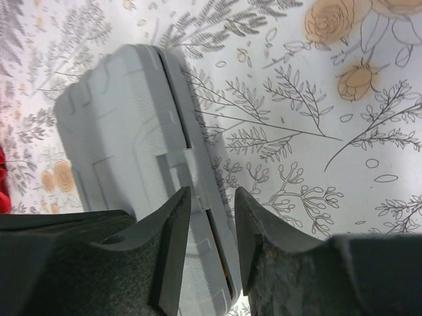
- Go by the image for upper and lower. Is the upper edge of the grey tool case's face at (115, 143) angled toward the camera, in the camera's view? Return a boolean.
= true
